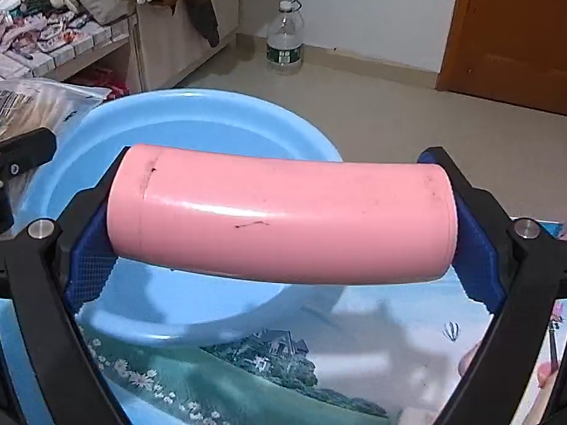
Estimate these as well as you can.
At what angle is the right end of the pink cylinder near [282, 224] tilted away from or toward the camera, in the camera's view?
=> 0 deg
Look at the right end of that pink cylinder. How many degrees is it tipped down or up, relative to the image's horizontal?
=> down by 5 deg
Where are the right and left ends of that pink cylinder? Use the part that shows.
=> [457, 227] and [109, 195]
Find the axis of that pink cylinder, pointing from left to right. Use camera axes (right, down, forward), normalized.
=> x=1.00, y=0.09, z=0.00
